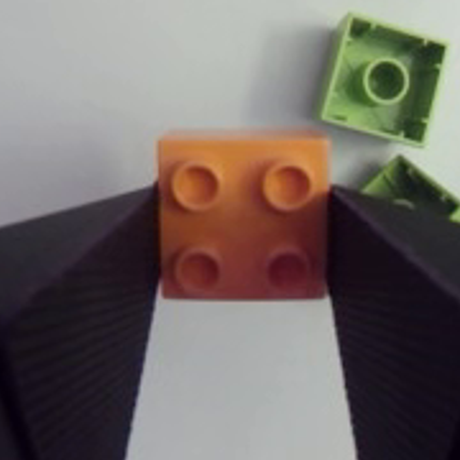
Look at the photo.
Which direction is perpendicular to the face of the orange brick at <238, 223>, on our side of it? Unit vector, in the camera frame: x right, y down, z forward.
[-0.06, 0.26, -0.96]
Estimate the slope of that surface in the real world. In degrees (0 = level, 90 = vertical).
4 degrees
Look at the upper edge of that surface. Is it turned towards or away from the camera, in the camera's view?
Towards the camera
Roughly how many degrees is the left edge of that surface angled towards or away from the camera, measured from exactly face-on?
3 degrees away from the camera
